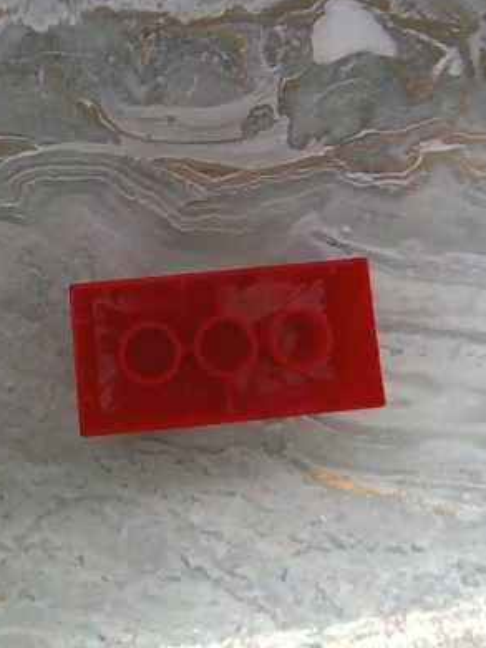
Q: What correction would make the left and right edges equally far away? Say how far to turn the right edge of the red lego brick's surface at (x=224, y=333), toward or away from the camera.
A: Turn it 5° toward the camera
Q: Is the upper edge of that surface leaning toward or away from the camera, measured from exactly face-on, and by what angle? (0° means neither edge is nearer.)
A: 5° away
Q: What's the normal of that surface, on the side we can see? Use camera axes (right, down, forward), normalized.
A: x=0.12, y=-0.09, z=-0.99
